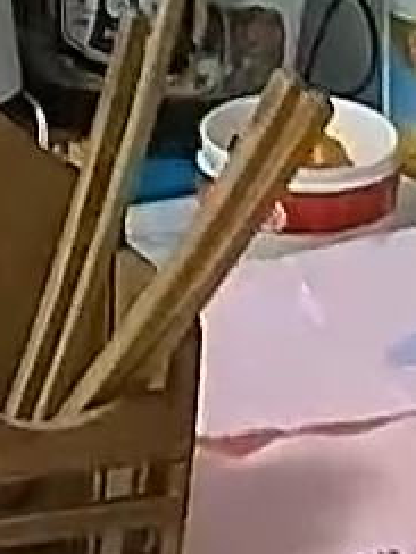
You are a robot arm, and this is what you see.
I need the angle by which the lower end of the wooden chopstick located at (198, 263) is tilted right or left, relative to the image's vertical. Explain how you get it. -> Ends: lower (73, 430); upper (311, 90)
Result: Left by 35°
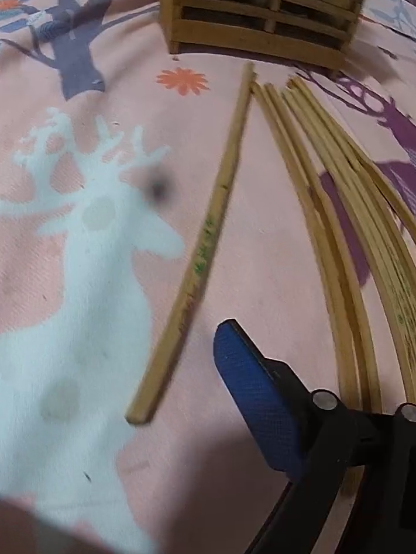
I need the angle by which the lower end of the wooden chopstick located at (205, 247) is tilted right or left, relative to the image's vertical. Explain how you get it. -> Ends: lower (134, 425); upper (250, 62)
Result: Left by 18°
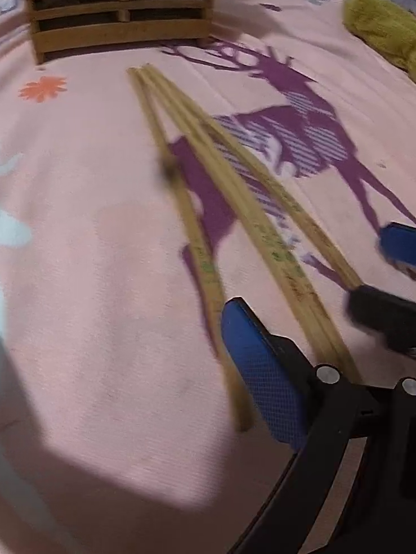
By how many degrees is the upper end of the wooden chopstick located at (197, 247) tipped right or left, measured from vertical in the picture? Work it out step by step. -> Ends: upper (132, 68); lower (241, 431)
Result: Left by 17°
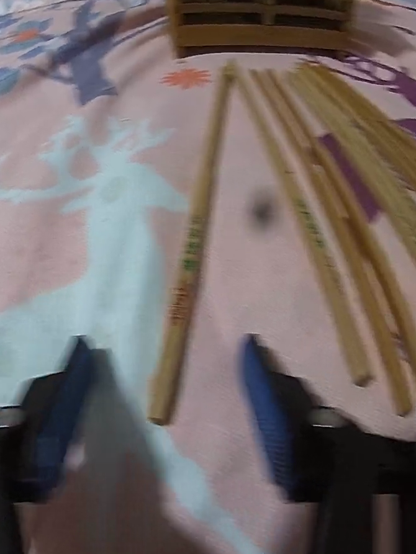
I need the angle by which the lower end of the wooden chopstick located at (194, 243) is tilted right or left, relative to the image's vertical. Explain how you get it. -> Ends: lower (158, 424); upper (227, 61)
Result: Left by 11°
